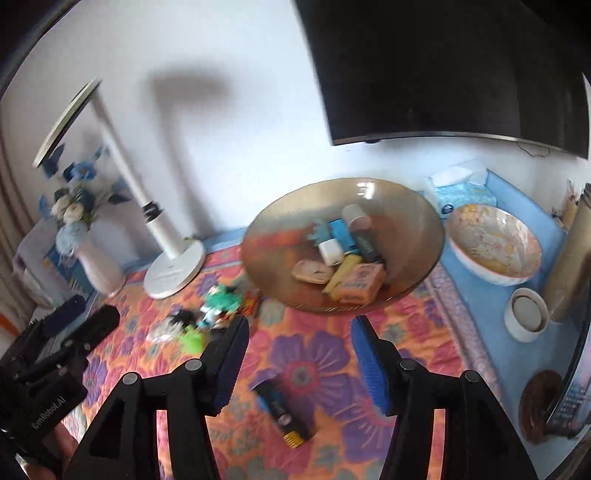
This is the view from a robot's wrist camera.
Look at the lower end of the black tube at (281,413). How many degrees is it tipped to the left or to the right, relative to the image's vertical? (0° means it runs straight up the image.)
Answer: To the right by 34°
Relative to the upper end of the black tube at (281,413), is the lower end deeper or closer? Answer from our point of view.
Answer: Closer
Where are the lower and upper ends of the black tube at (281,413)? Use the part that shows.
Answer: (303,443) and (261,381)
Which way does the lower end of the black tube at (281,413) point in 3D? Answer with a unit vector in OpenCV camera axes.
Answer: x=0.53, y=0.40, z=-0.75
